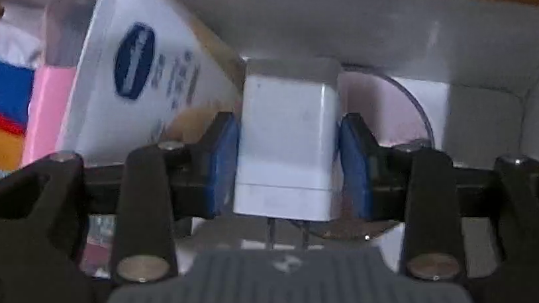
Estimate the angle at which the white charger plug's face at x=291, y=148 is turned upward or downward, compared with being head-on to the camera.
Up by 4°.

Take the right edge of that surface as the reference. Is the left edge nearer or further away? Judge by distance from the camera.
Further away.

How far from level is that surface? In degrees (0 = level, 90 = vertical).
4°.

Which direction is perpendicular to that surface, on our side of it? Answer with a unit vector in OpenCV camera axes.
(-0.23, -0.07, -0.97)

